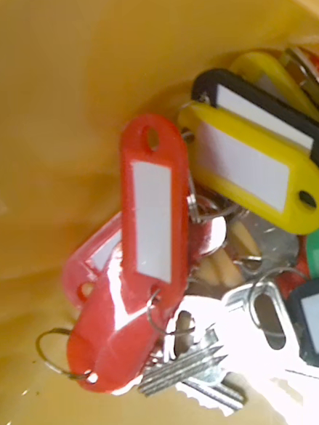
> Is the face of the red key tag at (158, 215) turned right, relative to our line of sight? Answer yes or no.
no
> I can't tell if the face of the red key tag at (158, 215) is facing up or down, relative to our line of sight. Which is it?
down
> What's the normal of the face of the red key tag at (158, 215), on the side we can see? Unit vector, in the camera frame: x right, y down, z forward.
(-0.62, 0.29, -0.73)
